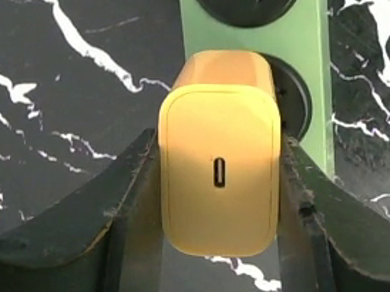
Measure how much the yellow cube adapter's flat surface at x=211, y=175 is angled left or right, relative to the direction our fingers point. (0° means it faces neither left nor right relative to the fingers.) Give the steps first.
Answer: Normal (right, down, forward): x=-0.10, y=0.40, z=-0.91
Fingers: x=0.05, y=-0.83, z=0.55
Result: 3 deg left
